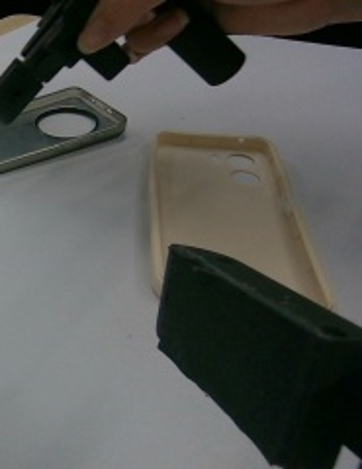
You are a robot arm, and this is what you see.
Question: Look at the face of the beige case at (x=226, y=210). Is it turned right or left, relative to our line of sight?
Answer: right

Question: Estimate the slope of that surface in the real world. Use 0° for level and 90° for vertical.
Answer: 1 degree

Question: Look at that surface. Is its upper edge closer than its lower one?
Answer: no

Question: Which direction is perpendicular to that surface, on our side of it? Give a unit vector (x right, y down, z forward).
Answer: (0.24, -0.73, -0.64)

